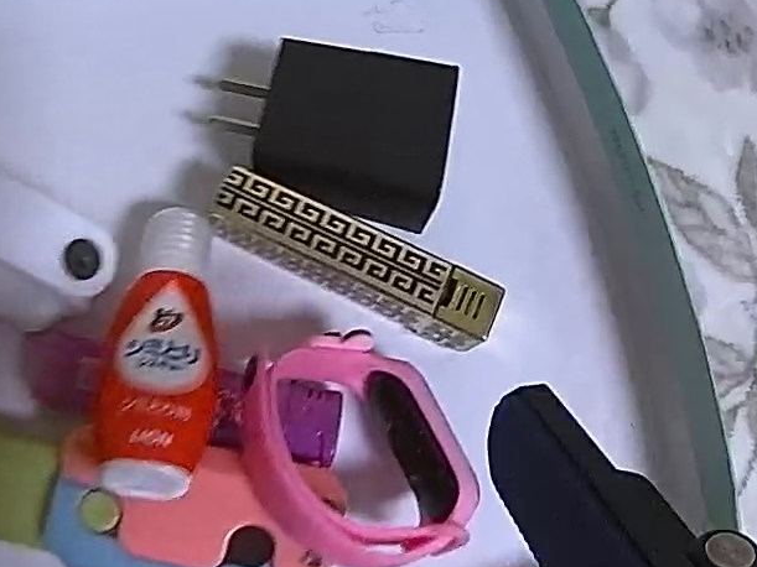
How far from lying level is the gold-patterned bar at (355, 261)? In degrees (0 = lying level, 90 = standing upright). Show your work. Ends: right (493, 329); left (216, 192)
Axis, left to right (right, down, forward): [0.89, 0.44, 0.09]
Up: [0.19, -0.23, -0.95]
Result: 1°
